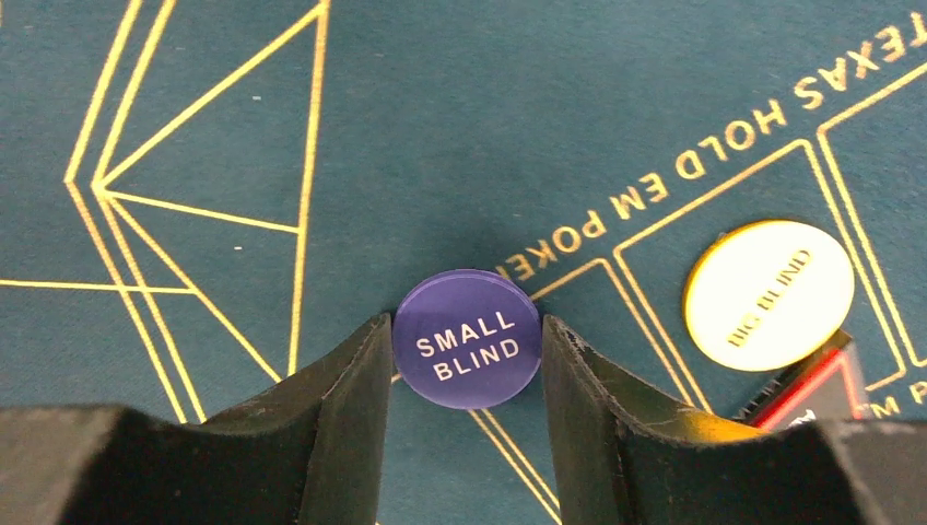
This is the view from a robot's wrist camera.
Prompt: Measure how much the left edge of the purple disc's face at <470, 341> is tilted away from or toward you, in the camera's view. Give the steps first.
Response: Normal (right, down, forward): (-0.01, 0.27, -0.96)
Result: 0°

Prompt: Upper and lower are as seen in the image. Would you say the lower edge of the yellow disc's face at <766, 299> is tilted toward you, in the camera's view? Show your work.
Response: Normal (right, down, forward): (-0.07, 0.31, -0.95)
Result: no

